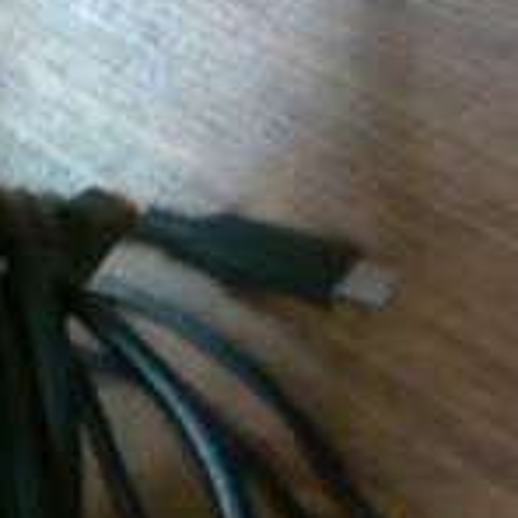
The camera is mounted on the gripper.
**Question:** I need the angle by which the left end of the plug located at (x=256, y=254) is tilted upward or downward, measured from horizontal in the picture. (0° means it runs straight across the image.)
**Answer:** up by 13 degrees

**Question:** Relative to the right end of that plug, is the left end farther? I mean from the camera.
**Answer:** yes

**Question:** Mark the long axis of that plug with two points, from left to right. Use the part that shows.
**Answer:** (x=134, y=226) and (x=391, y=286)

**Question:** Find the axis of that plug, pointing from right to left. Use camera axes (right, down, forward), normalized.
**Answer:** (-0.93, -0.24, 0.27)

